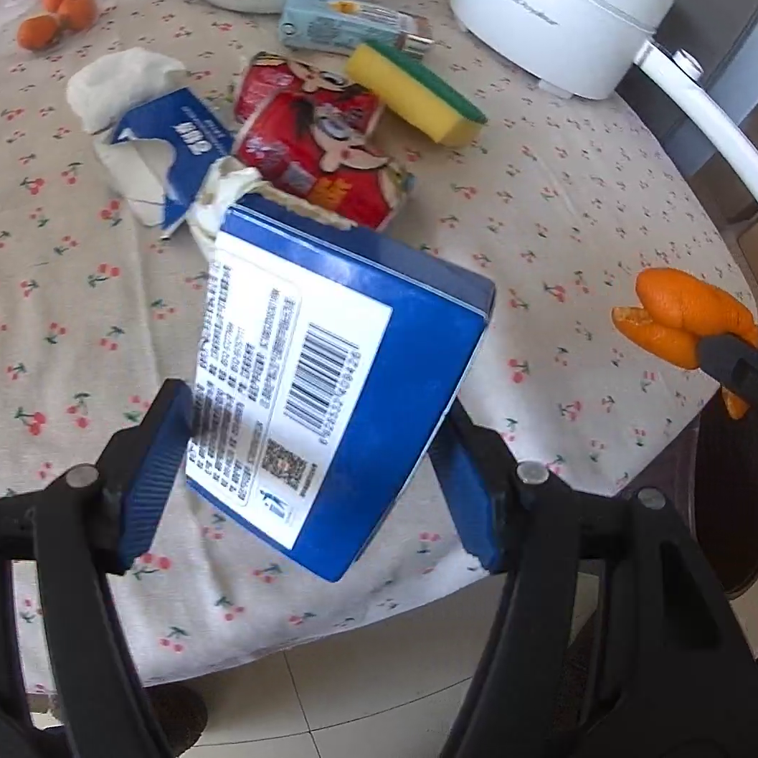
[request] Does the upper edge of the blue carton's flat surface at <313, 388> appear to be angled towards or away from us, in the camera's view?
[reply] Towards
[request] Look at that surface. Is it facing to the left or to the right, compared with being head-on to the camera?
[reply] Left
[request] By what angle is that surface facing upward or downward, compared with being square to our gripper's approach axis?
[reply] Down by 1 deg
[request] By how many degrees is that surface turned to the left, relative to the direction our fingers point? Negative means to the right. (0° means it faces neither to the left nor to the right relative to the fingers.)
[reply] 28
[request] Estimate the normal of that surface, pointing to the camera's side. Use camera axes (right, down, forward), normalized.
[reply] x=-0.31, y=0.44, z=-0.84
